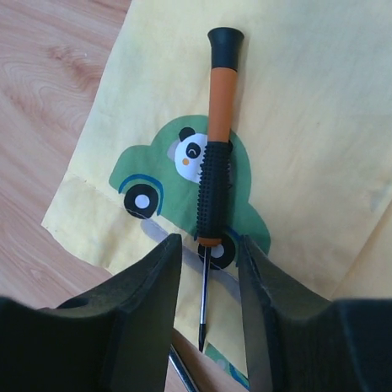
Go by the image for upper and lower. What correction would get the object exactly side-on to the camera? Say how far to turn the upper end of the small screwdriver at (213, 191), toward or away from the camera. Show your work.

Ends: upper (228, 27); lower (199, 351)
Axis, lower to upper (right, down, forward): (0.08, -0.99, -0.09)
Result: Turn it 5° away from the camera

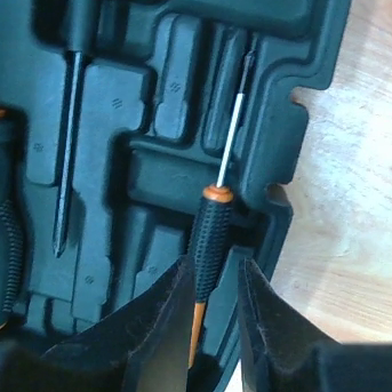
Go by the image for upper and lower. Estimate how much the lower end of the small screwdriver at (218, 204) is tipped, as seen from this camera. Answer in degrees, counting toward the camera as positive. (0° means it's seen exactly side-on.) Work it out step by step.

Ends: lower (187, 365); upper (249, 41)
Axis, upper to lower (right, down, forward): (-0.17, 0.95, 0.26)
Result: -17

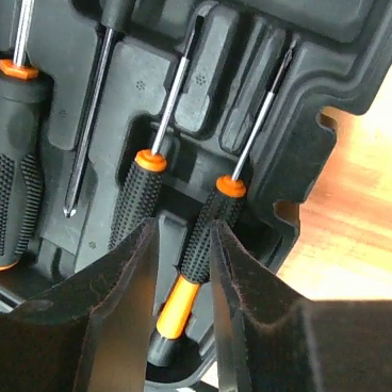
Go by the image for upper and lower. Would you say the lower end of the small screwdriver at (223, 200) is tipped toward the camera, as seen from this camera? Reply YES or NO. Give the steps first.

Ends: lower (151, 363); upper (293, 42)
Axis, upper to lower (right, down, forward): (-0.33, 0.82, 0.47)
Result: NO

